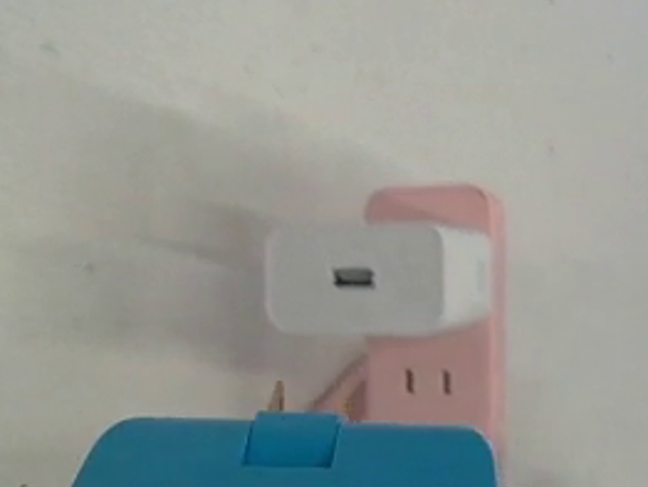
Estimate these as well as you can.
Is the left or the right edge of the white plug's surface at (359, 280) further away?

the left edge

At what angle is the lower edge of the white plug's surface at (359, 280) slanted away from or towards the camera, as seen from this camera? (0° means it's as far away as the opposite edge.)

7 deg away from the camera

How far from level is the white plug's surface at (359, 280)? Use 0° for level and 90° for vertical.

72 deg

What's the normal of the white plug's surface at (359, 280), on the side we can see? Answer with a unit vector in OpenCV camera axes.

x=-0.41, y=0.08, z=-0.91

